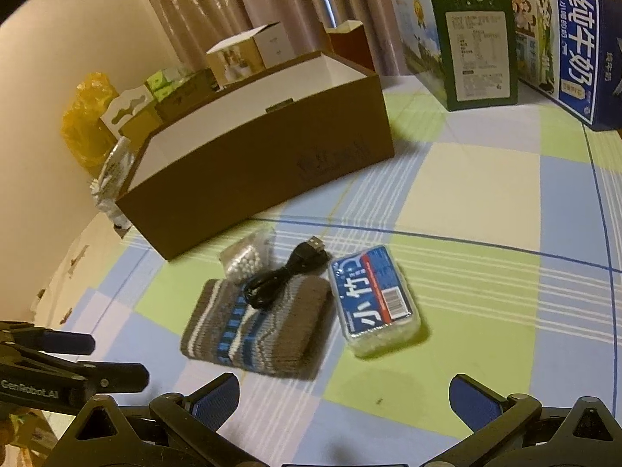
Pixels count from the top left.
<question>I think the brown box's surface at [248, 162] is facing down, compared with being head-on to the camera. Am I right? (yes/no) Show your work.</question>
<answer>Normal (right, down, forward): x=0.24, y=0.62, z=-0.75
Result: Yes.</answer>
